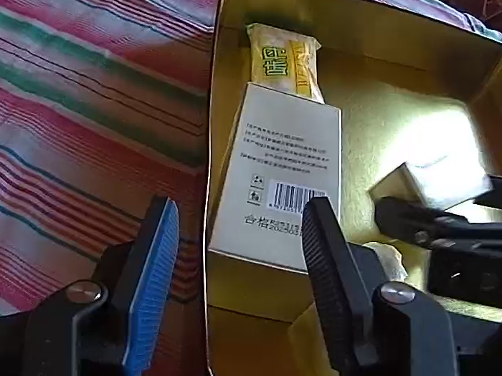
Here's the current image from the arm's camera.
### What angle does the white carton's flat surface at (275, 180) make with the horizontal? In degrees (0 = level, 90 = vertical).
3°

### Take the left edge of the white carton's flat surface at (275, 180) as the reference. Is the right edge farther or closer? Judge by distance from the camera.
farther

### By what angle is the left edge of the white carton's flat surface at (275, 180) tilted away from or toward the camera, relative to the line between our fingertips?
11° toward the camera

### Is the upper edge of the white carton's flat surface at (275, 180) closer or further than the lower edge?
further

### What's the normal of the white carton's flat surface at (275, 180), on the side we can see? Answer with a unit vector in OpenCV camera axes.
[0.23, -0.56, -0.80]

